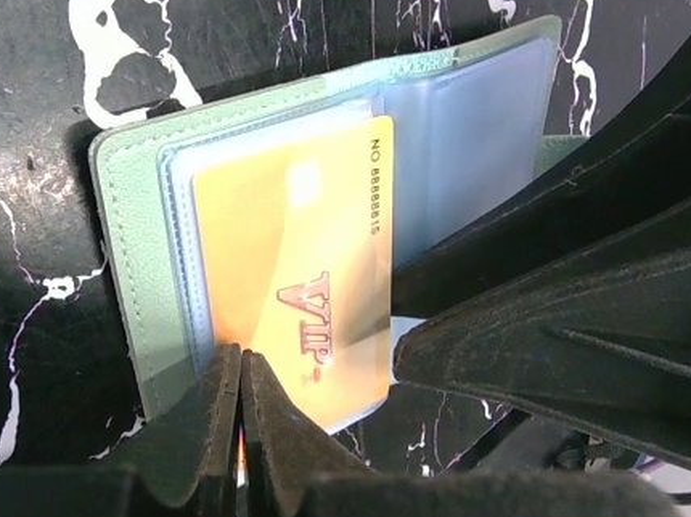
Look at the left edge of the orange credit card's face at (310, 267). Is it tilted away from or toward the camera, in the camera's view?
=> Toward
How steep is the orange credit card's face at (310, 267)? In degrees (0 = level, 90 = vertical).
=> 7°
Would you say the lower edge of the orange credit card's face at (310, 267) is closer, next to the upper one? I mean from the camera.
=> No
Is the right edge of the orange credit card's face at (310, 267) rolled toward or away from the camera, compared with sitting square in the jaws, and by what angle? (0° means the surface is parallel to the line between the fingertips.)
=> 31° away
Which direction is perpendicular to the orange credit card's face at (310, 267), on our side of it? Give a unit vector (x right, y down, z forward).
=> x=0.64, y=0.31, z=-0.71
